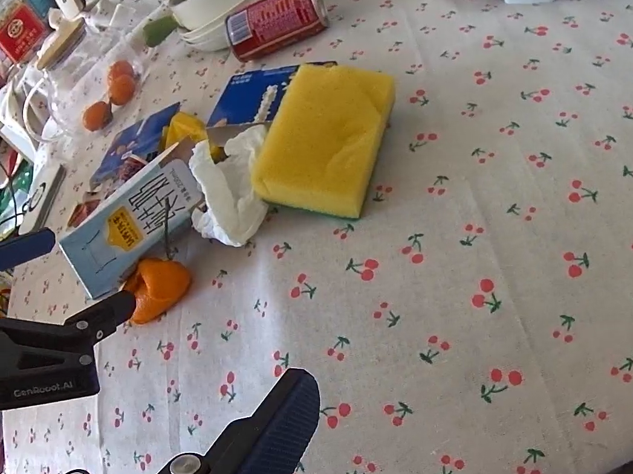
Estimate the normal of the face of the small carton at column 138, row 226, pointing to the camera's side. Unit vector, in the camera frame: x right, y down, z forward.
(0.20, -0.19, -0.96)
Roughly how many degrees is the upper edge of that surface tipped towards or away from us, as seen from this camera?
13° away from us.
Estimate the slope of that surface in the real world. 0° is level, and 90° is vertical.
45°.
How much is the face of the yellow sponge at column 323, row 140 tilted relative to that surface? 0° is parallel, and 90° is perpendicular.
20°.
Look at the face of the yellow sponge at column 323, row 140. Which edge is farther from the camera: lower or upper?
The upper edge.
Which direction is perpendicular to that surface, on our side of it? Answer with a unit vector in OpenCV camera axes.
(-0.12, -0.32, -0.94)
